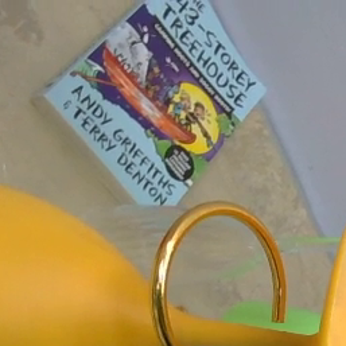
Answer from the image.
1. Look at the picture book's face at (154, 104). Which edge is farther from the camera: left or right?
right
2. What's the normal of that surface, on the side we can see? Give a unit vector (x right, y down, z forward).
(0.62, -0.12, -0.77)
